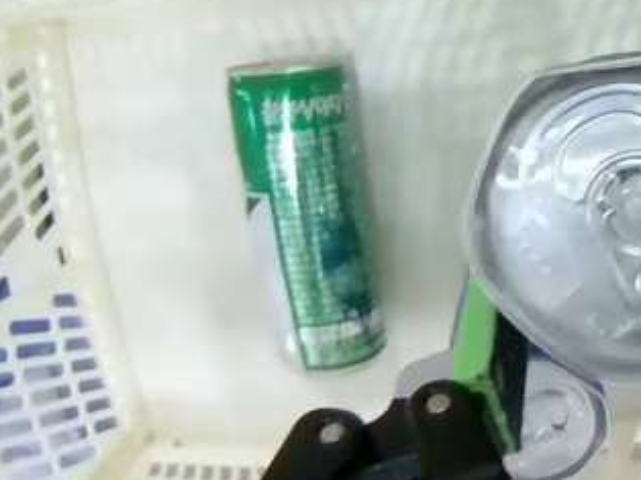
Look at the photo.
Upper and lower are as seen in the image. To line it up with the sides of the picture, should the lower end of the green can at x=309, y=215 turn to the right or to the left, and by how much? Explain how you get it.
Ends: lower x=337, y=369; upper x=289, y=60
Result: Turn it to the left by 9 deg.
